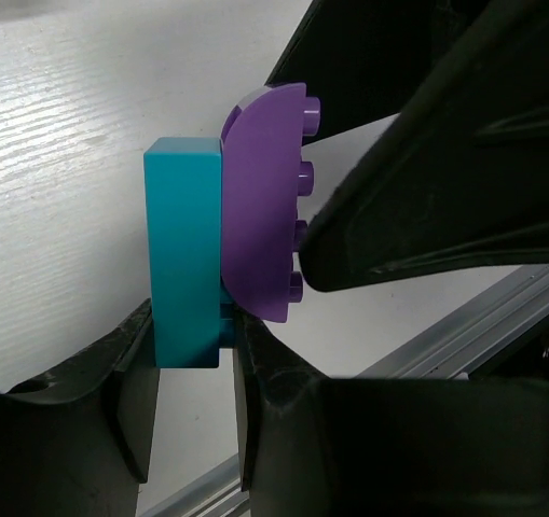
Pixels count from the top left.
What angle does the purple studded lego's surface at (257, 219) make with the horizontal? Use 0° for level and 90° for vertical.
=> 29 degrees
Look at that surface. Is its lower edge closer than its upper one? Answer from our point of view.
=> no
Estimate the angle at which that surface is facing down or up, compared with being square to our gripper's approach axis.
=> up by 29 degrees
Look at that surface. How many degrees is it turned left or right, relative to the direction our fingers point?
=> right by 1 degree
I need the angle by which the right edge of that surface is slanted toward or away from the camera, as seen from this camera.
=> away from the camera by 6 degrees
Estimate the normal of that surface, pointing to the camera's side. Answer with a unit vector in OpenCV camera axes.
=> [0.14, 0.37, -0.92]
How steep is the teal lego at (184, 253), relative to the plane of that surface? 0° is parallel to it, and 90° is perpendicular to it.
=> 2 degrees
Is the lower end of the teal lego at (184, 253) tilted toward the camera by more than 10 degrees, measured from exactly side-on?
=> no
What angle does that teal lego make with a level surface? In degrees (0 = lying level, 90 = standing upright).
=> 19 degrees
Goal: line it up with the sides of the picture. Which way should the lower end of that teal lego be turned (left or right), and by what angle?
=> turn it left by 1 degree
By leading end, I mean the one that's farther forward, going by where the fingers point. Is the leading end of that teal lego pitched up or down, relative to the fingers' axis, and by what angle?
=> up by 63 degrees
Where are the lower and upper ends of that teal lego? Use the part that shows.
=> (187, 367) and (182, 138)
